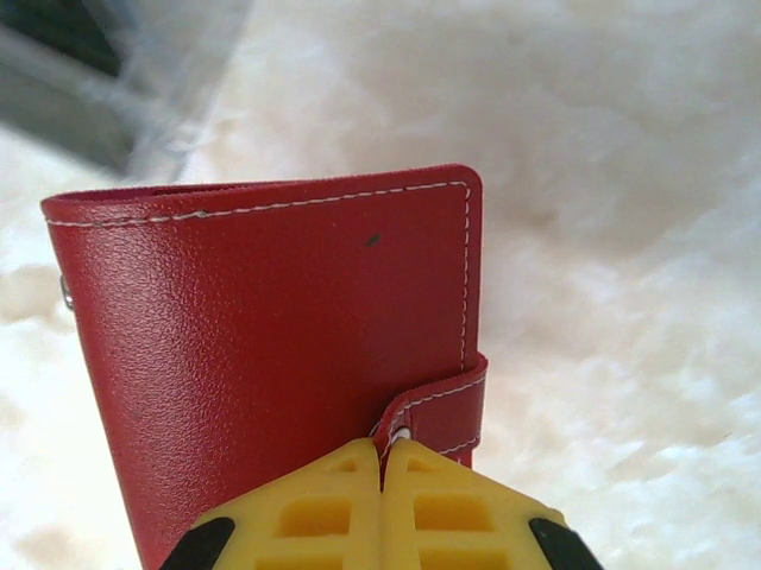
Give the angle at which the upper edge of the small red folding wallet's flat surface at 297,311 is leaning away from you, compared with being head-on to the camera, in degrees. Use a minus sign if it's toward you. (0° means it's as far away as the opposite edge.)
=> -20
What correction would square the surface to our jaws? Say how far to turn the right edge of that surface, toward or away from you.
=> Turn it toward me by 23°.
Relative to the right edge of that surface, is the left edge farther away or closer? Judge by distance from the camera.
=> Closer.
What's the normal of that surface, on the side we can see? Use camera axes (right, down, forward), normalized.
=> x=0.39, y=0.28, z=-0.88
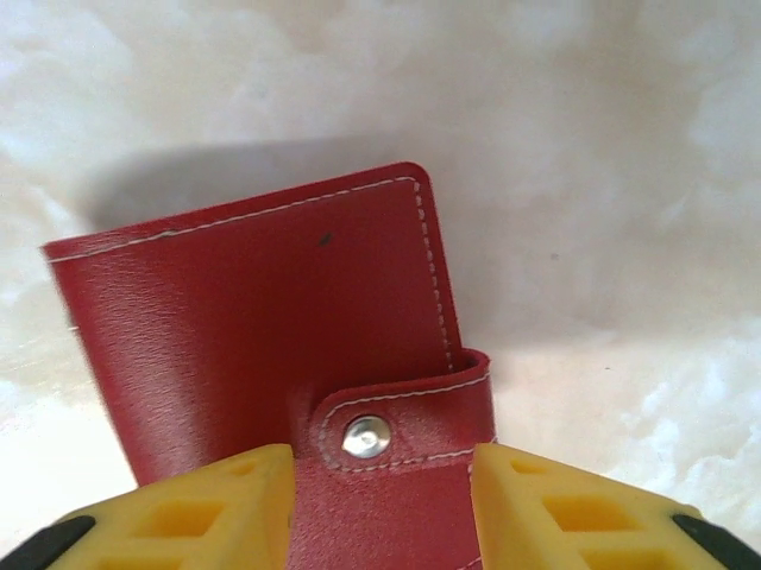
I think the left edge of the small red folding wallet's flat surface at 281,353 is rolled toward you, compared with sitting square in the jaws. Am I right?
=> Yes.
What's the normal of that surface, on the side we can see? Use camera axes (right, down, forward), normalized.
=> x=0.14, y=0.22, z=-0.96
